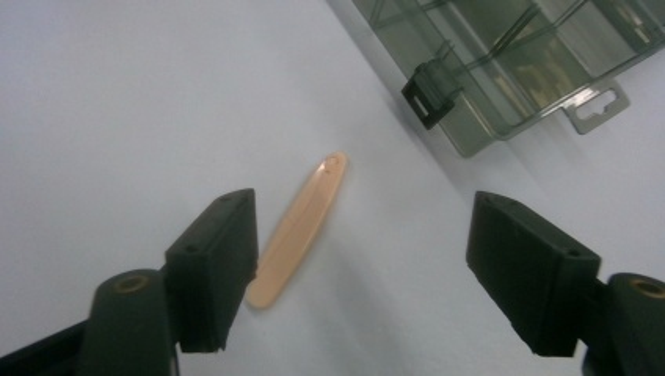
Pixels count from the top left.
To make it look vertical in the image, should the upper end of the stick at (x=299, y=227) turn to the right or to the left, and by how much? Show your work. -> Ends: upper (x=340, y=152); lower (x=256, y=308)
Result: Turn it 28° left
